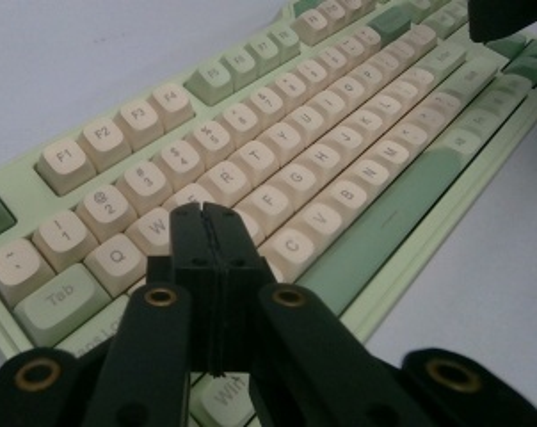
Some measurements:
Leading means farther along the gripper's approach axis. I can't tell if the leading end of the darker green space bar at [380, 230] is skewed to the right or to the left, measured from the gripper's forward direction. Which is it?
Right

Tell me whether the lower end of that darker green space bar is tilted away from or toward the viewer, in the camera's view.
Toward

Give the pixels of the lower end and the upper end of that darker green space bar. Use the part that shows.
[318, 300] and [450, 150]

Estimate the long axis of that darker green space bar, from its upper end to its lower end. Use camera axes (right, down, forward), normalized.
[-0.59, 0.54, -0.60]

